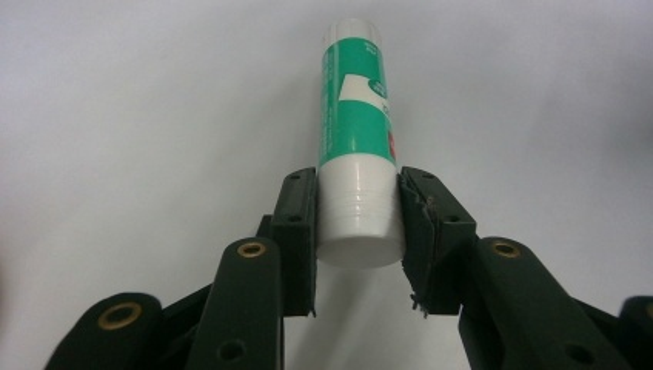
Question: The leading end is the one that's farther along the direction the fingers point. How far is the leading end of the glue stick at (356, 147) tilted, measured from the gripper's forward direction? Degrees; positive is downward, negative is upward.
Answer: -40

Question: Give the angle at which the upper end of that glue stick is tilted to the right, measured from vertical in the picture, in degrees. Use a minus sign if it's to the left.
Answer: -4

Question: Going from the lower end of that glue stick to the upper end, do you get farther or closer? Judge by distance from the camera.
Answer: Farther.

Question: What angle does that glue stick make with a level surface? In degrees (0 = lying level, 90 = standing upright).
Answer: 1°.

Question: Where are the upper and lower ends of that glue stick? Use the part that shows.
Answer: (347, 19) and (363, 267)

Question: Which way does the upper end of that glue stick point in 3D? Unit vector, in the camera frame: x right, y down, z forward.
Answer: x=0.00, y=-0.85, z=0.53

